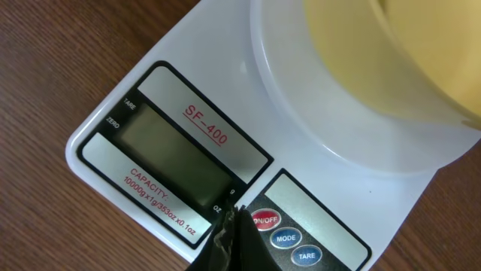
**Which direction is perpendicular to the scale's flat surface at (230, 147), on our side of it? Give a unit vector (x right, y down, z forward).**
x=0.14, y=0.05, z=-0.99

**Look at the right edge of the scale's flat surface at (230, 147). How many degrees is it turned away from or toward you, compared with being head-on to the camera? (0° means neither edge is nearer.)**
6° away from me

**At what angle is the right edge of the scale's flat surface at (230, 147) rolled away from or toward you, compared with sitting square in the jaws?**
8° away from me

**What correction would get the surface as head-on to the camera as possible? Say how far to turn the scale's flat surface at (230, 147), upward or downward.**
Turn it 6° upward

